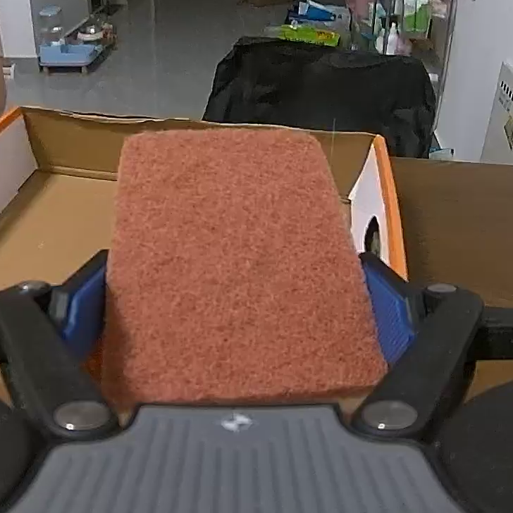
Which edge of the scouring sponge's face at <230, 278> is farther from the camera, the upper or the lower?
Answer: Upper.
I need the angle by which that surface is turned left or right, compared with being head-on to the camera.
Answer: Right by 3°.
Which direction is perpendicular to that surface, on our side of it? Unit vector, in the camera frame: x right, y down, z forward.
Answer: [0.07, -0.62, -0.78]
